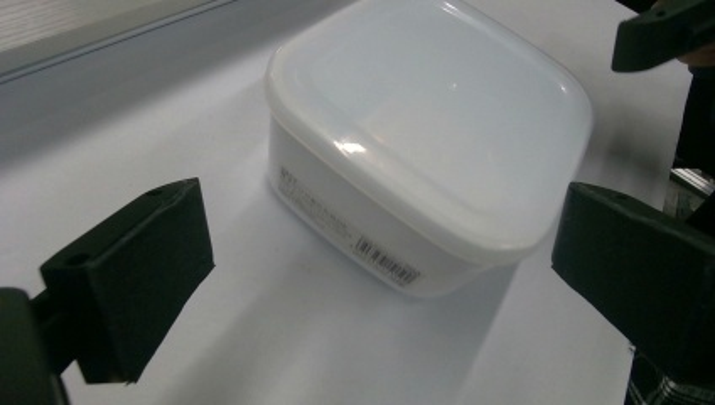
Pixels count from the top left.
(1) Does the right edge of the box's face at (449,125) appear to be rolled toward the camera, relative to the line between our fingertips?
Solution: no
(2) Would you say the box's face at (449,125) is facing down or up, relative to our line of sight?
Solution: up
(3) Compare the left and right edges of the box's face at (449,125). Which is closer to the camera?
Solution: the left edge
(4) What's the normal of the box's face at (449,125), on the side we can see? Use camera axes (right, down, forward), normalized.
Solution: [0.25, -0.49, -0.84]
